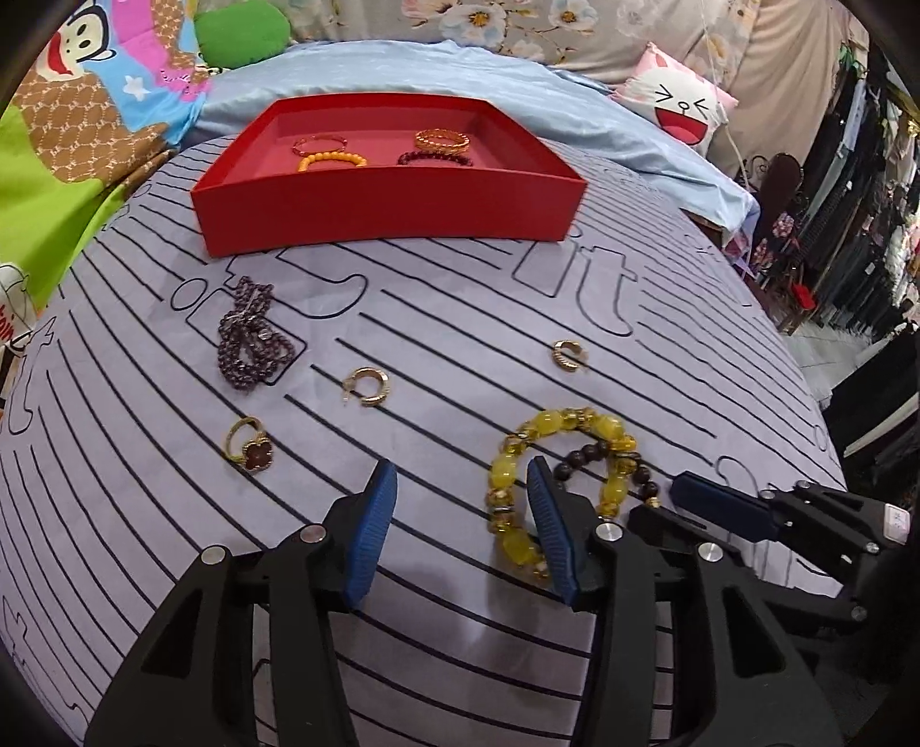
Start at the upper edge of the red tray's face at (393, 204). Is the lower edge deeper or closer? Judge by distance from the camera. Deeper.
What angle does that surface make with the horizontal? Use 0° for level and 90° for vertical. 89 degrees.
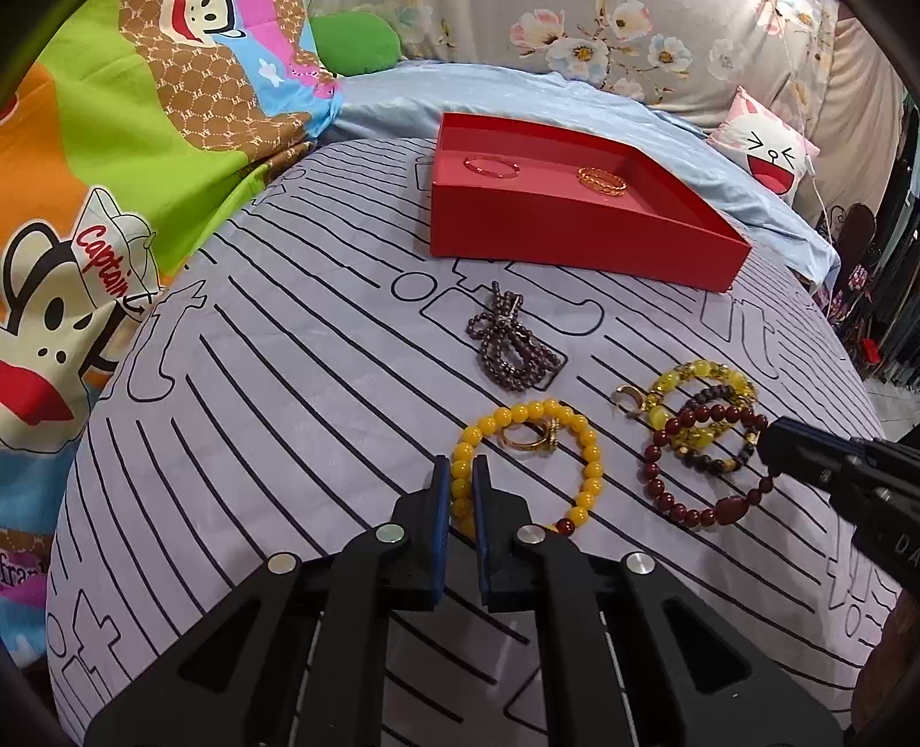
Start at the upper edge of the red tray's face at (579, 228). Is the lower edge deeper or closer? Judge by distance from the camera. Deeper.
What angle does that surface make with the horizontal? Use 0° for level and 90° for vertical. 89 degrees.
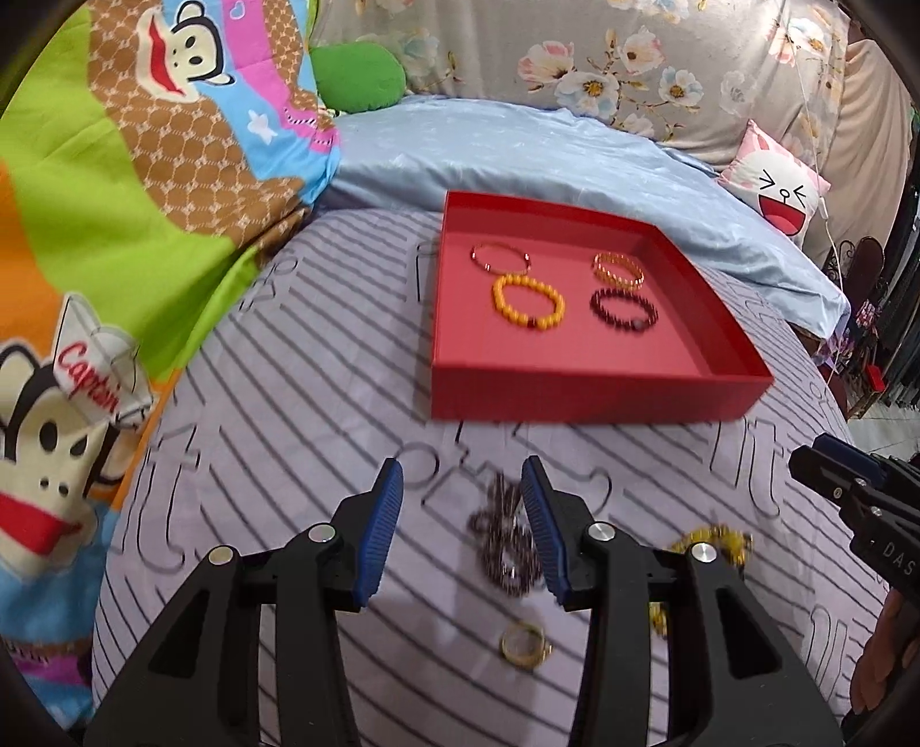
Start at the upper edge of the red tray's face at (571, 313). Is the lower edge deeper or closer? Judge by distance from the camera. Closer.
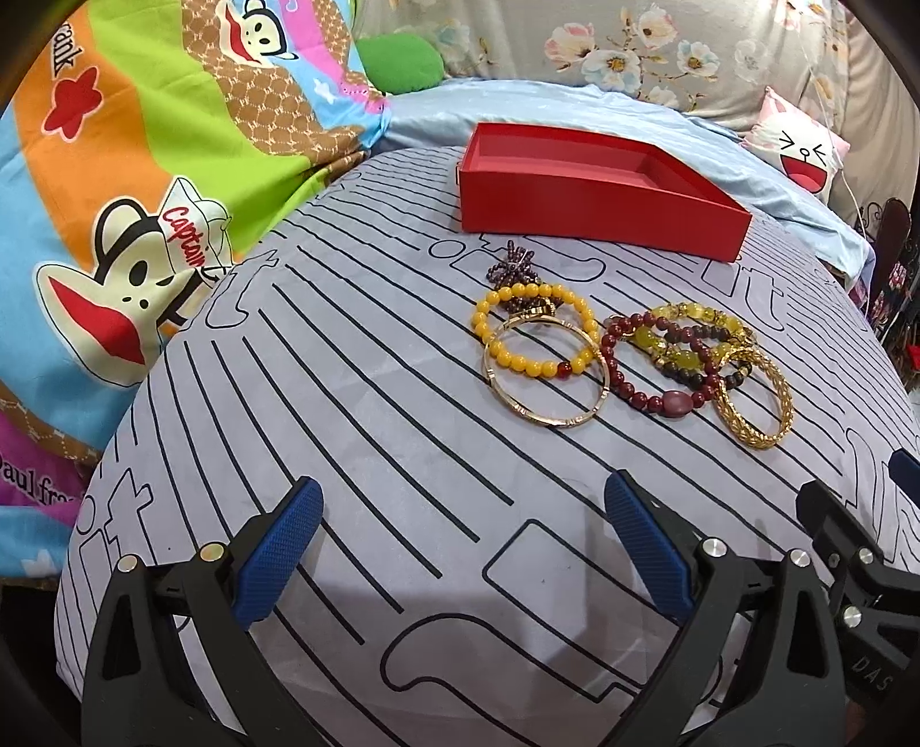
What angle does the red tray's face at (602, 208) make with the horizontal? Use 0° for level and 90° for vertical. 90 degrees.
